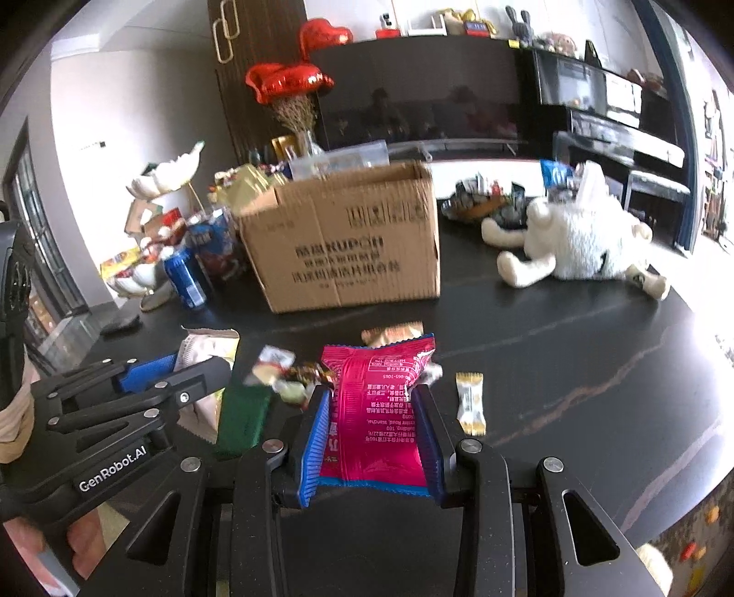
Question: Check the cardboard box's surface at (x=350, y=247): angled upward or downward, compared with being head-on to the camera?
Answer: Down.

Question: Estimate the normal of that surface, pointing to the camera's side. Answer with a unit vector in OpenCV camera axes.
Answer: (-0.05, 0.61, -0.79)

